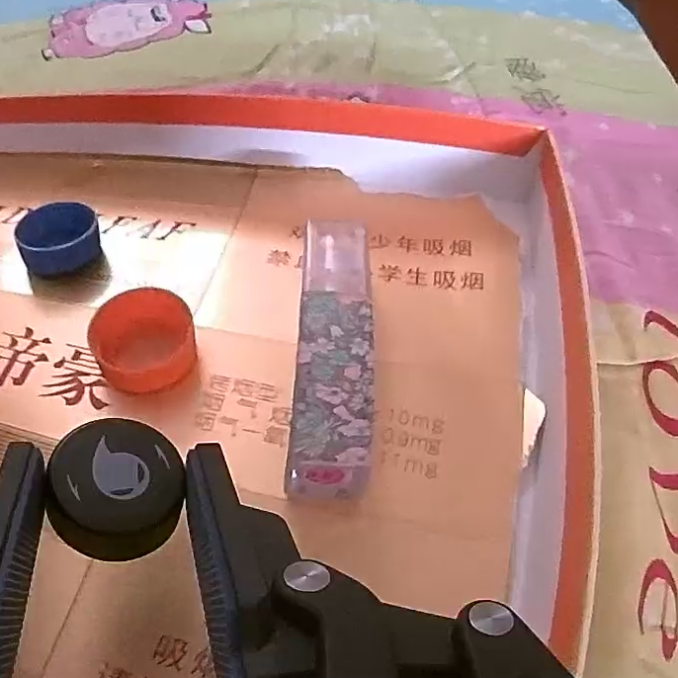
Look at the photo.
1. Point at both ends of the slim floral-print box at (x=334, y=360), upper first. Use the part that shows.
(x=336, y=219) and (x=324, y=501)
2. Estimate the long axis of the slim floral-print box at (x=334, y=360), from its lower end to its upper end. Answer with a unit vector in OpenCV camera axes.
x=0.02, y=-0.83, z=0.56
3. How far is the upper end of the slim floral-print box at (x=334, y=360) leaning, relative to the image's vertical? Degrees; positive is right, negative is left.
2
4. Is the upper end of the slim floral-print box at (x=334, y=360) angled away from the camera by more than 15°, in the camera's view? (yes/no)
Yes
